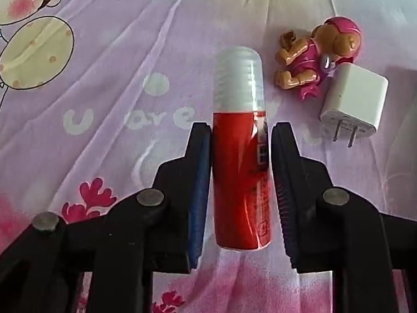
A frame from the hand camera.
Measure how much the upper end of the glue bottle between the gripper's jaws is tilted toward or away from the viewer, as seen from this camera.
6° away

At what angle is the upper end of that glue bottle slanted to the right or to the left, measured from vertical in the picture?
1° left

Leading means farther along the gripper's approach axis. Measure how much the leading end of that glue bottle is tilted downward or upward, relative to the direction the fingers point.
52° up

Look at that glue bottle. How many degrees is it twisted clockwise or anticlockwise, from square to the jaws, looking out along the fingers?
1° anticlockwise

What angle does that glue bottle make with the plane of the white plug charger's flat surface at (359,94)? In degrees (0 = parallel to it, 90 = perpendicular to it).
7°

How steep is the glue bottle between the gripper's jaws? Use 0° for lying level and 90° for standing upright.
12°

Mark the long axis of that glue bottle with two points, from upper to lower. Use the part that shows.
(238,46) and (242,250)

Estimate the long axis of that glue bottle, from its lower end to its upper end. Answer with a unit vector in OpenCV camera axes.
[0.00, -1.00, 0.07]

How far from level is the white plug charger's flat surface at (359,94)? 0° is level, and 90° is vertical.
6°

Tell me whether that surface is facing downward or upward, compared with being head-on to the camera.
Up

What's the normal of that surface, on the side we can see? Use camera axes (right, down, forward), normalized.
[0.05, -0.20, -0.98]

